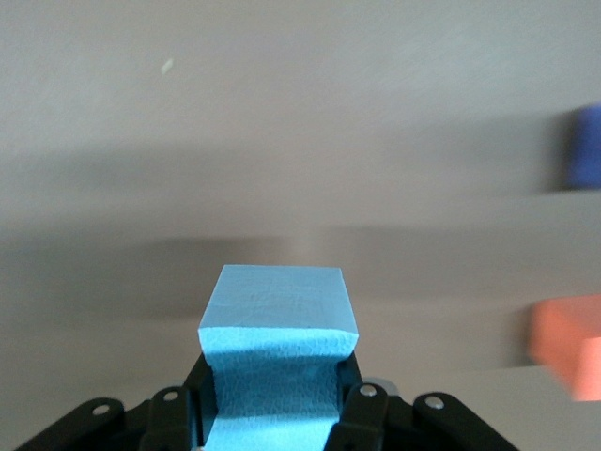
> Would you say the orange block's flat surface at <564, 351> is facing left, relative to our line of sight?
yep
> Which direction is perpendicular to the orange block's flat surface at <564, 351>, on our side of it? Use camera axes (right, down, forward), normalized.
[-1.00, 0.01, -0.04]
